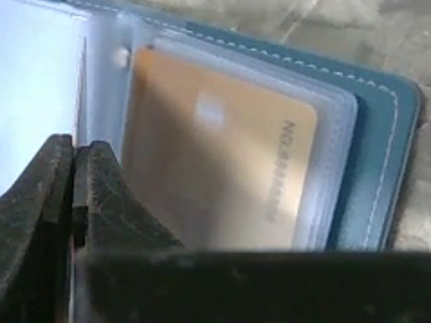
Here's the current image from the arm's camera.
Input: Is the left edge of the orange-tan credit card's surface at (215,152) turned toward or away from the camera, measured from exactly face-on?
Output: away from the camera
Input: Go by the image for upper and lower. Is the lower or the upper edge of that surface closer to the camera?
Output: the upper edge
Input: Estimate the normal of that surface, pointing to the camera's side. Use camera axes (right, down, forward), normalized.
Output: x=-0.56, y=0.23, z=-0.80
